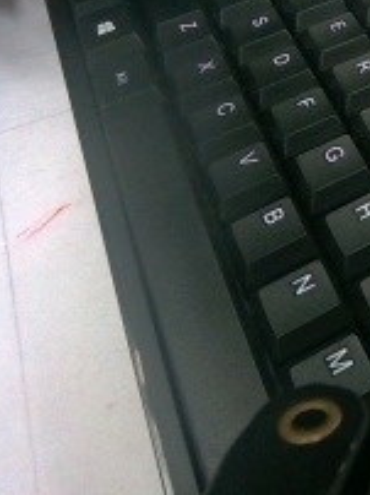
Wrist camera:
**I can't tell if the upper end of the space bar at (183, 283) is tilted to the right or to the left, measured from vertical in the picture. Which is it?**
to the left

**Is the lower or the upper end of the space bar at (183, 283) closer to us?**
the lower end

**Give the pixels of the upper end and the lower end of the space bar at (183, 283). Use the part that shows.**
(124, 98) and (243, 465)

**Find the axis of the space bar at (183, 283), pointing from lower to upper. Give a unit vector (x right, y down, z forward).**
(-0.24, -0.77, 0.59)

